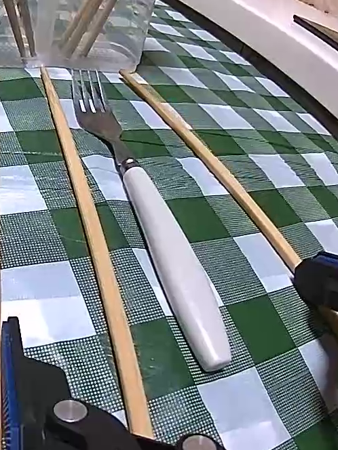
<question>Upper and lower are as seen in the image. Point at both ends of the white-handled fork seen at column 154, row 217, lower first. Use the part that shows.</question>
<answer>column 223, row 366 and column 70, row 74</answer>
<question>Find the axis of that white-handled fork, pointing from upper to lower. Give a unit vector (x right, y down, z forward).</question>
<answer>x=0.38, y=0.68, z=-0.63</answer>
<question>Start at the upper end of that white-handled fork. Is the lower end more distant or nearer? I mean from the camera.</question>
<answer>nearer</answer>
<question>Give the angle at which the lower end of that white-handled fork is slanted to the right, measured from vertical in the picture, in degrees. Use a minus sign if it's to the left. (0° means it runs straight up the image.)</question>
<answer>28</answer>
